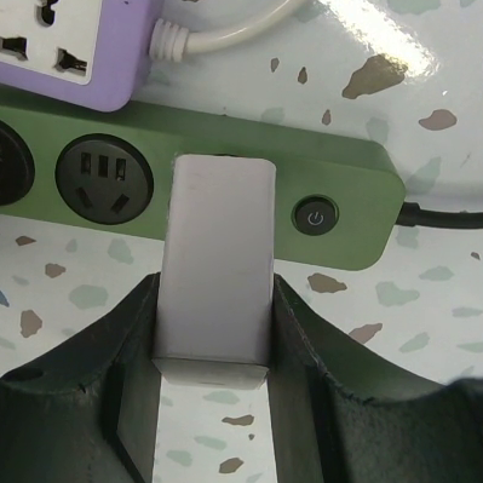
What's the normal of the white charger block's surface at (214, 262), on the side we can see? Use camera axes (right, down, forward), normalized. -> (0.05, -0.35, -0.93)
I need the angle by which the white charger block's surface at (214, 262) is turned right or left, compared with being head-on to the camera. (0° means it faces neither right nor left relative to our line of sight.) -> 0°
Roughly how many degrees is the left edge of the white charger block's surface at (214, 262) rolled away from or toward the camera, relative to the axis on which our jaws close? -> 0°
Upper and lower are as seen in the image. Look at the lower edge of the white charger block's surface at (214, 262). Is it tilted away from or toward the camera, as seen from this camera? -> Toward the camera
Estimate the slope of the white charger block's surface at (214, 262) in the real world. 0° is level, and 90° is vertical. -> 54°
